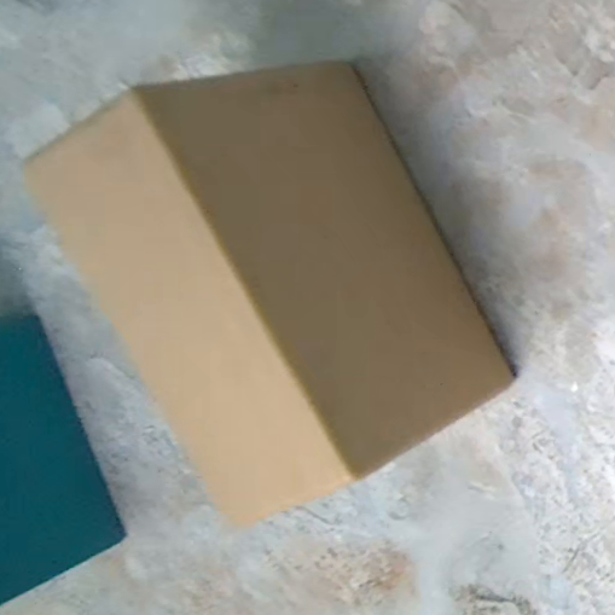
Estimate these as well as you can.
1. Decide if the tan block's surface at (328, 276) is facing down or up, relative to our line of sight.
up
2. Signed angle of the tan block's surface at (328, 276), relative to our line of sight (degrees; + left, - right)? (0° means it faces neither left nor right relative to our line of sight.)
-19
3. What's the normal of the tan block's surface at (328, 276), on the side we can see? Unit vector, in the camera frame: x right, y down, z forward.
x=0.30, y=-0.23, z=-0.93
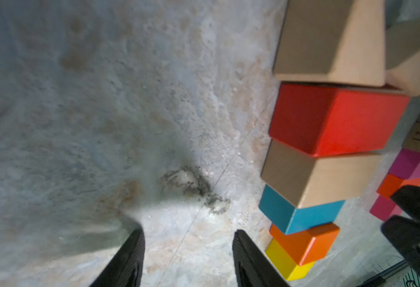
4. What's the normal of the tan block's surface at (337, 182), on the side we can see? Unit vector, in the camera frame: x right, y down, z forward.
x=0.42, y=0.36, z=-0.83
